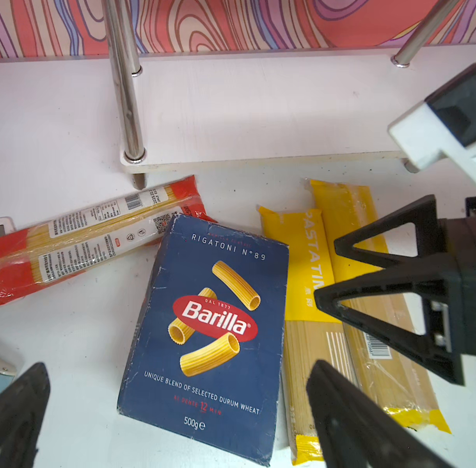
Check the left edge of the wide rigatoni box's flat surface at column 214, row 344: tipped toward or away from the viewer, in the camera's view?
toward the viewer
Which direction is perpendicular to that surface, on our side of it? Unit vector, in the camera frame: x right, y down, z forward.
x=0.27, y=-0.44, z=-0.85
